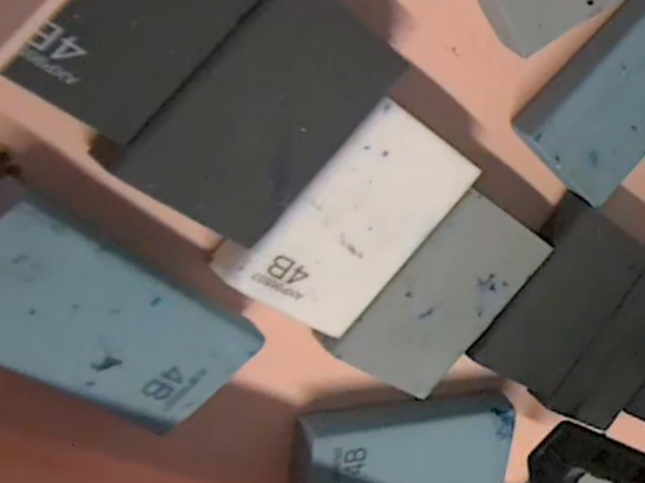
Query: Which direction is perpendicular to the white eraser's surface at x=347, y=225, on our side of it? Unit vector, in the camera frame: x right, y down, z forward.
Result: x=0.38, y=0.41, z=-0.83
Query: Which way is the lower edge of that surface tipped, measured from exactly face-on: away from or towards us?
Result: Away from us.
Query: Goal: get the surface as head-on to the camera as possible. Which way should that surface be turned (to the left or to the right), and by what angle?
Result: Turn it to the left by 25 degrees.
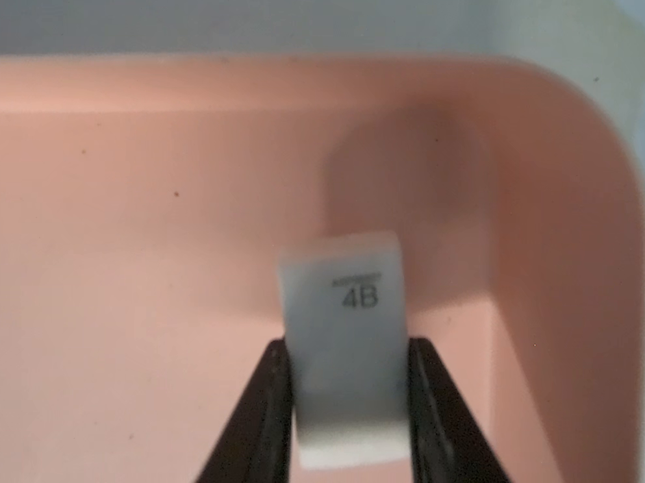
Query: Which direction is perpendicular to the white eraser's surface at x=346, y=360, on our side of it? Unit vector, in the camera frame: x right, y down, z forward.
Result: x=-0.04, y=0.25, z=-0.97
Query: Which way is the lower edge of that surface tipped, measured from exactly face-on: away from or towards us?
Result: Away from us.
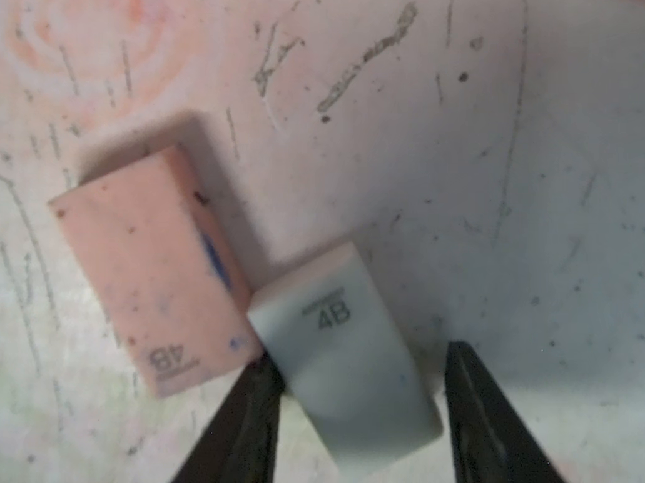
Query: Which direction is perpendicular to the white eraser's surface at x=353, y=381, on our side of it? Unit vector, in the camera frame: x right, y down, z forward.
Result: x=-0.01, y=0.42, z=-0.91
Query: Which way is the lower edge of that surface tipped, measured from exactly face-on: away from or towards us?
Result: Away from us.
